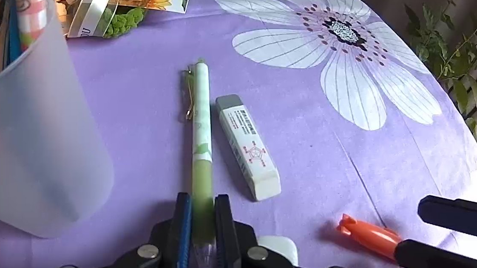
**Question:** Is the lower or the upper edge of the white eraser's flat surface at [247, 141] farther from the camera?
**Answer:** The upper edge.

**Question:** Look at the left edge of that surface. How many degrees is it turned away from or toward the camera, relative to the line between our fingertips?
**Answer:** 4° toward the camera.

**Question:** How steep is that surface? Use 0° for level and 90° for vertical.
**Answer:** 1°.

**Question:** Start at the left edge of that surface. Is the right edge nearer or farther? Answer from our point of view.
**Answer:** Farther.

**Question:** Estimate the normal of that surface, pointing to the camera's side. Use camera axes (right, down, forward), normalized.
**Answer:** (0.18, -0.54, -0.82)

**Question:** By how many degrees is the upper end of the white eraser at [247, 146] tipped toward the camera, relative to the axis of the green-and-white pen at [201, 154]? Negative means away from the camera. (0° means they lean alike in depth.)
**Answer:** 9

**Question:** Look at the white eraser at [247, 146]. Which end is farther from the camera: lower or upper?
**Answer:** The upper end.

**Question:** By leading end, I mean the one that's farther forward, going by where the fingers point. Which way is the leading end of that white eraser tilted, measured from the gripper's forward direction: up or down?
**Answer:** Up.

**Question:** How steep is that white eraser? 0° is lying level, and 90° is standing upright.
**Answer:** 2°.

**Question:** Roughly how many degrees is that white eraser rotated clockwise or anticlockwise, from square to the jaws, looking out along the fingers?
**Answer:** 25° anticlockwise.

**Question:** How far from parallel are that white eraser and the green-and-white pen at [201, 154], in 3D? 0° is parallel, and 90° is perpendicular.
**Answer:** 17°.

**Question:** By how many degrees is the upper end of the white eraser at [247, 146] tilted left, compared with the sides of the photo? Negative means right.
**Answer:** 24

